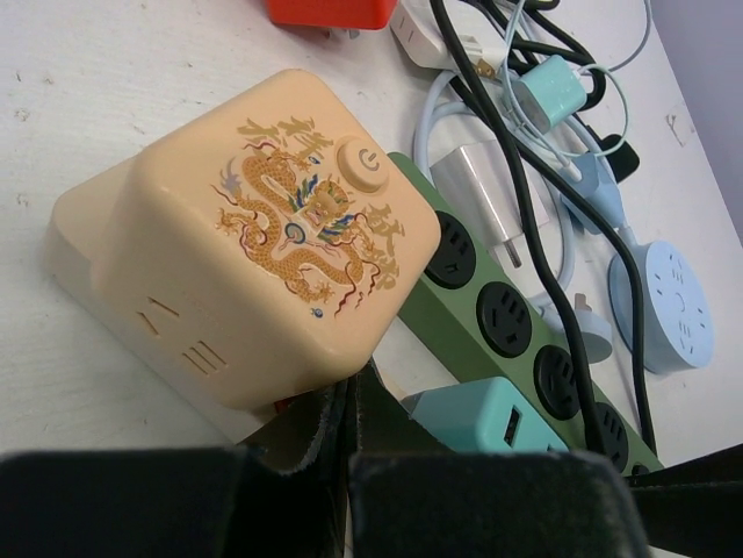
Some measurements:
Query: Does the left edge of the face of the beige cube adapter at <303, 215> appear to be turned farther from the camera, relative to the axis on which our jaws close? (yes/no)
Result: No
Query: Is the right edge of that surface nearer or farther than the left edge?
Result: Farther
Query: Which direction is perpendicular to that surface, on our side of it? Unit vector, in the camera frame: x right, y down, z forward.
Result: [0.54, -0.26, -0.80]
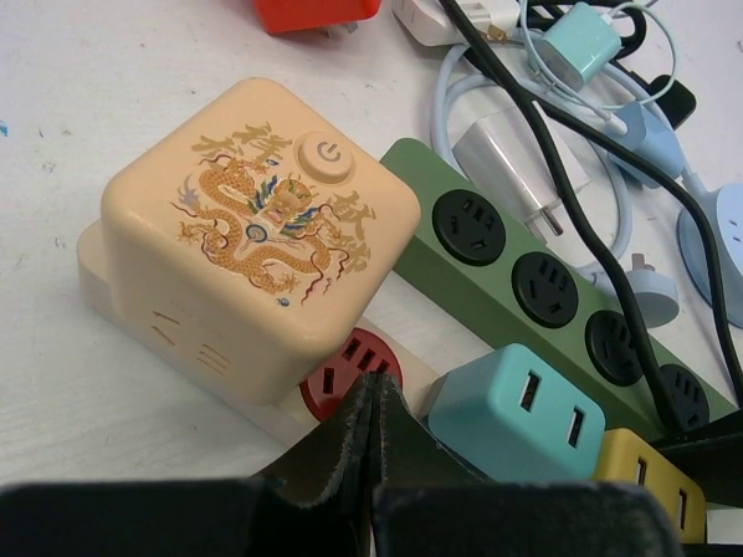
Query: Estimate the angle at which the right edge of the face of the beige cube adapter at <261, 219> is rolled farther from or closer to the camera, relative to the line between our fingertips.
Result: 23 deg farther from the camera
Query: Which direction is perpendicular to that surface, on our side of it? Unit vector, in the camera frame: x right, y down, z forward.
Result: [0.35, -0.35, -0.87]
